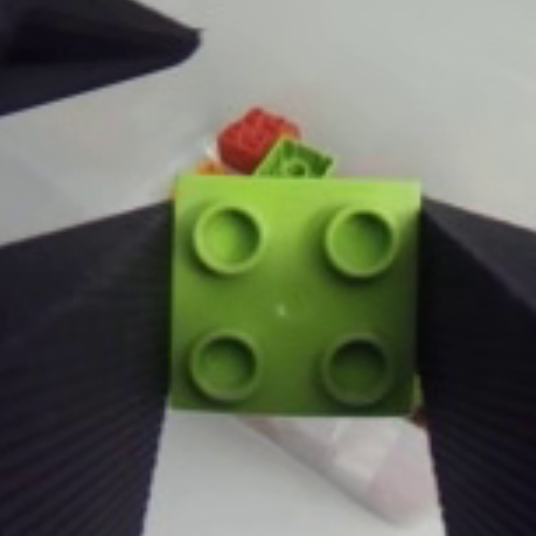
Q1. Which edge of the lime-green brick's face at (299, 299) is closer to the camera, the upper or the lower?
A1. Upper

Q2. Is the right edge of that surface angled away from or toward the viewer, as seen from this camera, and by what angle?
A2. 2° toward

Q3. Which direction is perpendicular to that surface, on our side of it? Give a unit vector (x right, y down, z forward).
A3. [-0.07, 0.14, -0.99]

